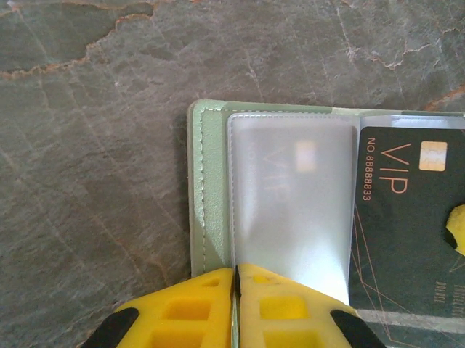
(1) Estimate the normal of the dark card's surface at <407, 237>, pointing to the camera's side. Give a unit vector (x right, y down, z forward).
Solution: [-0.29, 0.00, -0.96]
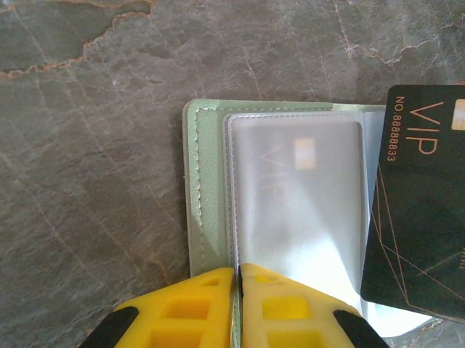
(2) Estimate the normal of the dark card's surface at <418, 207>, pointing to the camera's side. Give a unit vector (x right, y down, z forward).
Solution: [-0.49, -0.03, -0.87]
